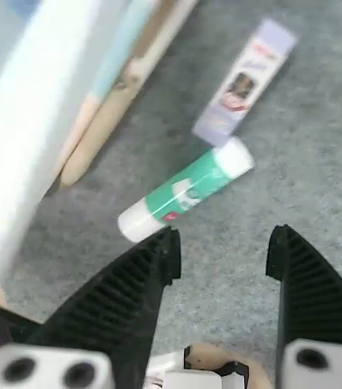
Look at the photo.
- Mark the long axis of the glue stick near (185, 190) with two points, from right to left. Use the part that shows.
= (246, 148) and (122, 234)
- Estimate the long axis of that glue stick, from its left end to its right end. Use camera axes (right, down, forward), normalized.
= x=0.71, y=-0.50, z=-0.49
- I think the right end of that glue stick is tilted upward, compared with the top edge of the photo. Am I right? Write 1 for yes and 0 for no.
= 1
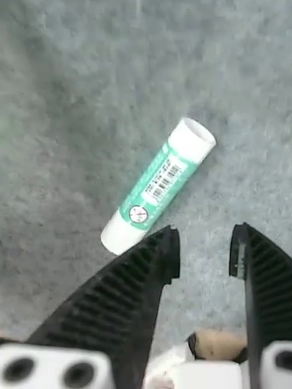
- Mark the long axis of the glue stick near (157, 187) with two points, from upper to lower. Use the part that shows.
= (203, 125) and (109, 251)
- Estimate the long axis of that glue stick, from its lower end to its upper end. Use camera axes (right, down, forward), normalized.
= x=0.52, y=-0.72, z=-0.47
